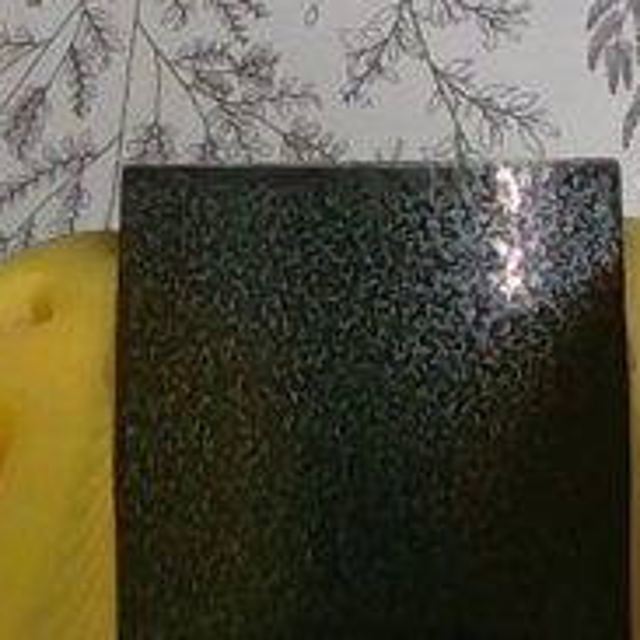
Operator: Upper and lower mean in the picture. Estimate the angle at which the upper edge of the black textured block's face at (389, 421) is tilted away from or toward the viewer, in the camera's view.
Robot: 11° toward
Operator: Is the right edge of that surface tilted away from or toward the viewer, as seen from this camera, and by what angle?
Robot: 3° away
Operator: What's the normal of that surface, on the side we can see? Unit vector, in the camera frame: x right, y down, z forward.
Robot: (0.00, 0.13, -0.99)
